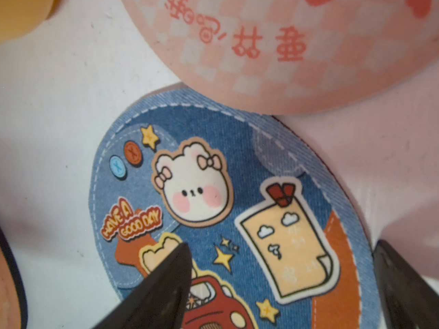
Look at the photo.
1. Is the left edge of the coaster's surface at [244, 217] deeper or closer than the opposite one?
deeper
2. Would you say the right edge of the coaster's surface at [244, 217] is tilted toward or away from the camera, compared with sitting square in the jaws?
toward
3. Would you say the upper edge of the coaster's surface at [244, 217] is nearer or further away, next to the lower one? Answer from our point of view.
nearer
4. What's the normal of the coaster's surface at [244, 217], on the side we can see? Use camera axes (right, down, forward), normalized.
[-0.55, 0.34, -0.76]
